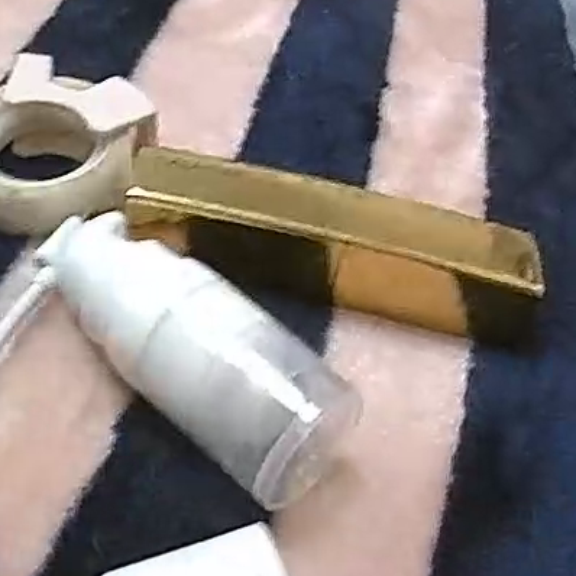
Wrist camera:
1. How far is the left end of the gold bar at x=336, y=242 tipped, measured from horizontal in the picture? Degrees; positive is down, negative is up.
-16
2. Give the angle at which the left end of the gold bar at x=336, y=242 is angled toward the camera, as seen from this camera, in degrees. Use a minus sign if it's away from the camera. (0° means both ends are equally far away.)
6
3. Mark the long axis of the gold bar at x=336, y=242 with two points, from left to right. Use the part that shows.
x=126, y=188 and x=540, y=309
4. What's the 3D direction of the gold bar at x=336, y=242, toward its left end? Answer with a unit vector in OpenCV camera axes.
[-0.97, -0.25, -0.05]
